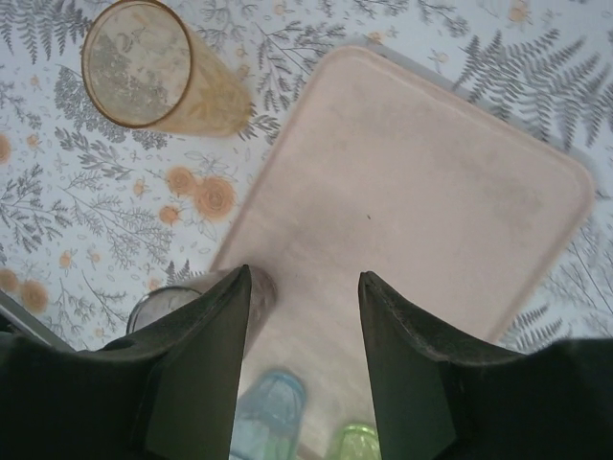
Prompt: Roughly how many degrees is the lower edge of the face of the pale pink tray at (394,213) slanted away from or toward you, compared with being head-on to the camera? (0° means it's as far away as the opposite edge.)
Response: 3 degrees away from me.

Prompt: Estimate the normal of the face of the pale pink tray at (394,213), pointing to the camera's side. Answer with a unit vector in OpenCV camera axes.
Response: (-0.20, 0.10, -0.97)

